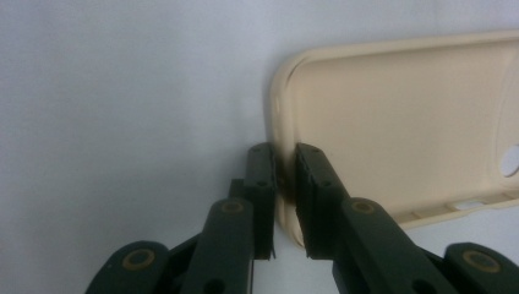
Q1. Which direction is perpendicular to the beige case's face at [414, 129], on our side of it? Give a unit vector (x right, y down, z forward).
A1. [0.24, 0.24, -0.94]

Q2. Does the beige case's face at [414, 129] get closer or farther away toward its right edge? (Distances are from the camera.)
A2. farther away

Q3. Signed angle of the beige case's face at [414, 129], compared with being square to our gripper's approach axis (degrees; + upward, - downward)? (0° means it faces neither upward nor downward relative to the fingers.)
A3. 4

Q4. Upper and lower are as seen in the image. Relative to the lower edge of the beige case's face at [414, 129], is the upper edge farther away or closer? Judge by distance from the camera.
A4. closer

